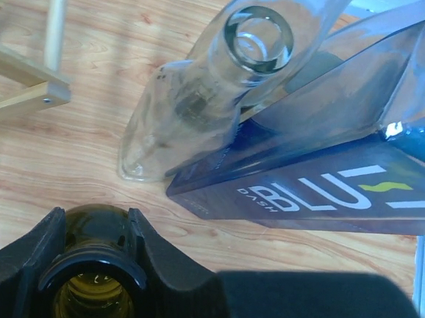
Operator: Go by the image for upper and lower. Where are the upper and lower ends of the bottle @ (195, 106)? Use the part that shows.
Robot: (273, 9) and (131, 185)
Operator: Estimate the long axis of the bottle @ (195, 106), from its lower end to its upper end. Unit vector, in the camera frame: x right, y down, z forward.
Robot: x=0.42, y=-0.32, z=-0.85
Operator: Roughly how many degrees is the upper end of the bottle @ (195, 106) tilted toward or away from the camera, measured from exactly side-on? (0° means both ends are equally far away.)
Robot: Toward the camera by 62°
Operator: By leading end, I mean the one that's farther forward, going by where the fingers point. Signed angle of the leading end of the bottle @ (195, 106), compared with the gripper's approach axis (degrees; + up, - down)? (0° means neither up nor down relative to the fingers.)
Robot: -66
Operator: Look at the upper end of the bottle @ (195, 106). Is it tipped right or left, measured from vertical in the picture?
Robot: Right
